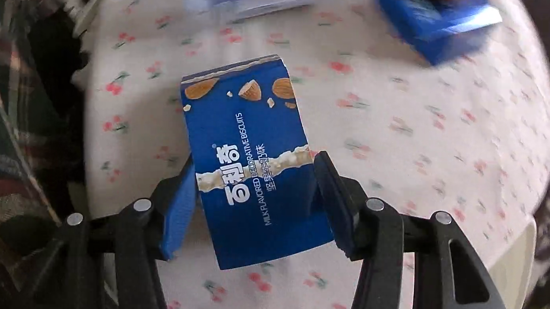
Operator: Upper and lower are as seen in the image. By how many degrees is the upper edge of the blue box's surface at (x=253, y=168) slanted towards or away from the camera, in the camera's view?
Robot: 0 degrees
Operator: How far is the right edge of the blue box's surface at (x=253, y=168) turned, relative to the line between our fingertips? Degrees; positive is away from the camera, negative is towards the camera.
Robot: 0
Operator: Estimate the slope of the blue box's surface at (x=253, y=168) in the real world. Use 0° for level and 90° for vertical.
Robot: 4 degrees
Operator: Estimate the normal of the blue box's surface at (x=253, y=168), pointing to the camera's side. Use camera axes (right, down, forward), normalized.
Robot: [0.06, -0.06, -1.00]
